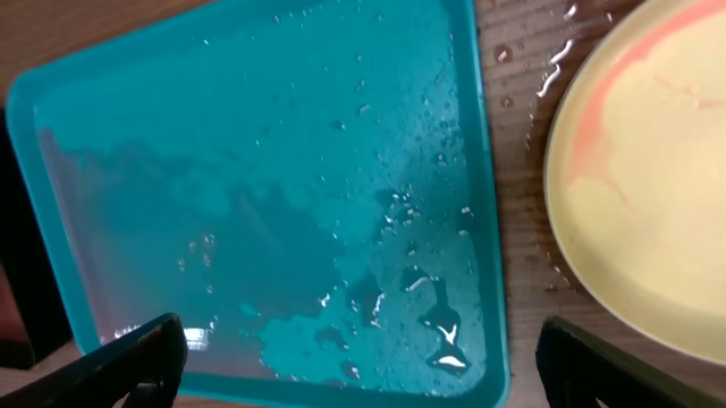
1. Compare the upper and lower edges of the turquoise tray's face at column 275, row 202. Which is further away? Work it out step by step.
Normal (right, down, forward): x=-0.33, y=0.21, z=-0.92
Result: lower
